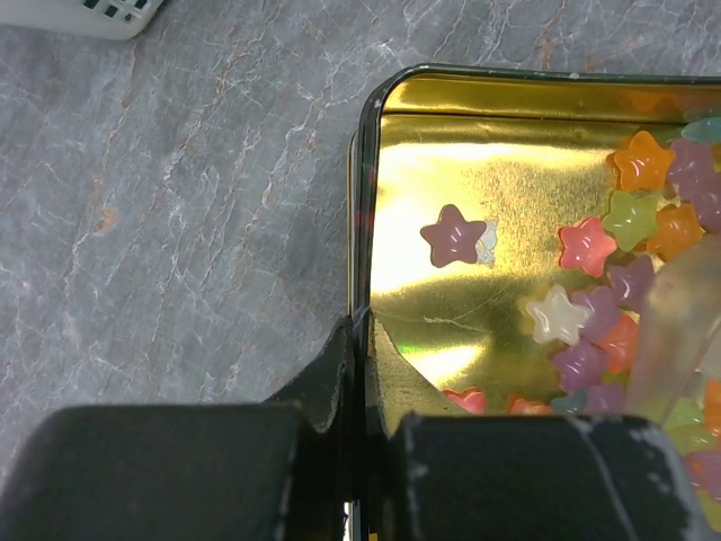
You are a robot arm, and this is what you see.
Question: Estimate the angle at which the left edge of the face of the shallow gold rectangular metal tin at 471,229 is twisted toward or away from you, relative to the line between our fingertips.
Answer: 1° toward me.

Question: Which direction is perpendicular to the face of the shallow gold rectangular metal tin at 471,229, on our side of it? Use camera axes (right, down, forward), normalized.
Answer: x=-0.01, y=0.06, z=-1.00

